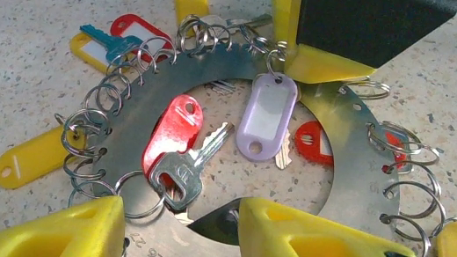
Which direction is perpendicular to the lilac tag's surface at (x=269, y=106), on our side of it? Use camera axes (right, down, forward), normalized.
(-0.07, -0.43, -0.90)
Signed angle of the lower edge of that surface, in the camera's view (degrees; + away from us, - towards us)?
-29
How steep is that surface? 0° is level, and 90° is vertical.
7°.
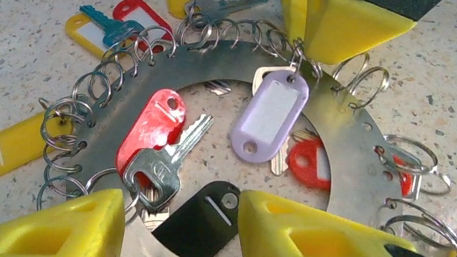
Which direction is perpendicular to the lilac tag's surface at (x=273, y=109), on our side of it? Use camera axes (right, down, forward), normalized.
(0.00, -0.34, -0.94)
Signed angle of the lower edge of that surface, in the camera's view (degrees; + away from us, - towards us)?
-23
